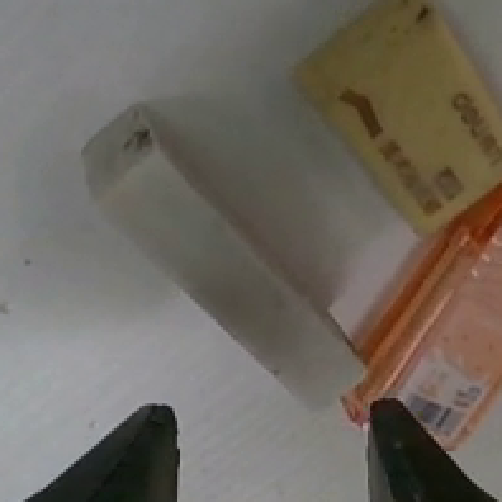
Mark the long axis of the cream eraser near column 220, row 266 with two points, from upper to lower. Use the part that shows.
column 94, row 136 and column 343, row 392
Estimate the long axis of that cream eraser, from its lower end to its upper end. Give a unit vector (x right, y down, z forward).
x=-0.59, y=-0.63, z=-0.51
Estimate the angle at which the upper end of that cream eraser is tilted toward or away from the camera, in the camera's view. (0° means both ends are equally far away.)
toward the camera by 31 deg
